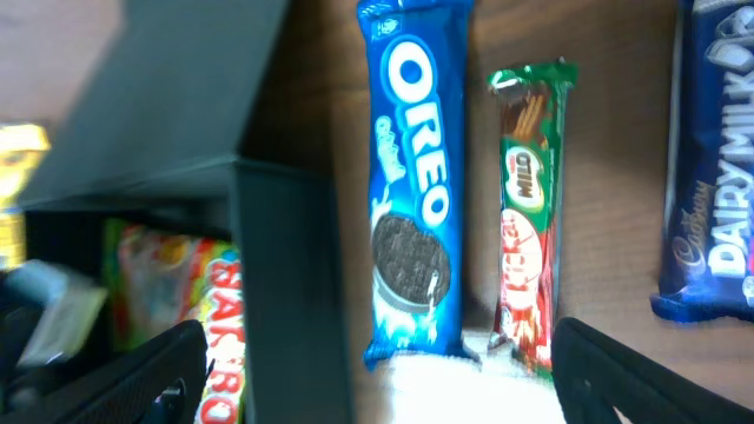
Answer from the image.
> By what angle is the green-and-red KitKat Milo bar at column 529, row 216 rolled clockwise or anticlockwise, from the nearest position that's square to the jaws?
2 deg clockwise
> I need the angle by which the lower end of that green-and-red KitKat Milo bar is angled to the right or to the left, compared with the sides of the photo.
1 deg to the left
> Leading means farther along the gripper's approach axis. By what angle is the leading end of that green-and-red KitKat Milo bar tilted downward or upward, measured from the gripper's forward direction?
63 deg upward
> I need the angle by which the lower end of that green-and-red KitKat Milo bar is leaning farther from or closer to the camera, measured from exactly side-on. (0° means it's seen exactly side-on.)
2 deg closer to the camera
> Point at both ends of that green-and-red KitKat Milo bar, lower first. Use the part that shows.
column 525, row 368 and column 532, row 64
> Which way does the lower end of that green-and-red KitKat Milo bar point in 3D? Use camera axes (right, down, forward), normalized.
(-0.04, 1.00, -0.03)
